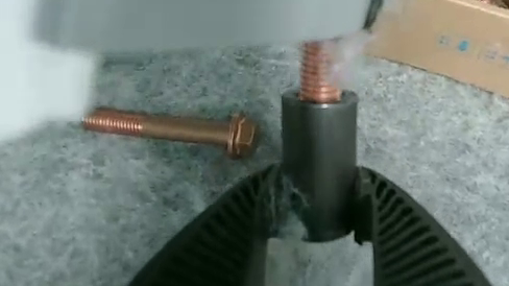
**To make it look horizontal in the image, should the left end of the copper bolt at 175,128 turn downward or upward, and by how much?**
turn it 7 deg down

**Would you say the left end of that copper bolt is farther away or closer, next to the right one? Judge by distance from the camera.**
farther away

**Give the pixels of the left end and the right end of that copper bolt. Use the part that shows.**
83,118 and 257,138

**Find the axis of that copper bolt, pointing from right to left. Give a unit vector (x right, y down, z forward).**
x=-0.97, y=-0.13, z=0.19

